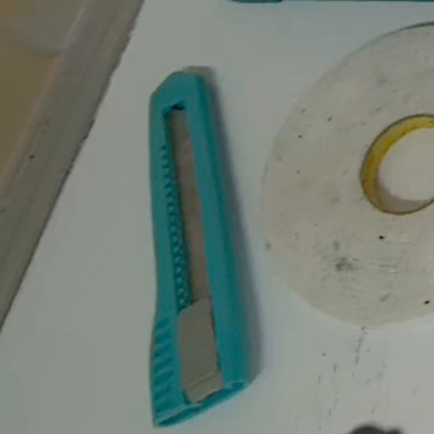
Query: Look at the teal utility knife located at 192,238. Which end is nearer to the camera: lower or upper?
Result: Lower
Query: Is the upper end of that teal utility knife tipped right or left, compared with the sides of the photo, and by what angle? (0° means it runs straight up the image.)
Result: 5° left
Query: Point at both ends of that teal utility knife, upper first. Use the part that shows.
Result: 177,71 and 208,412
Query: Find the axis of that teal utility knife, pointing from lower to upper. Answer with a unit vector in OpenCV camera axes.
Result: [-0.14, -0.87, 0.48]
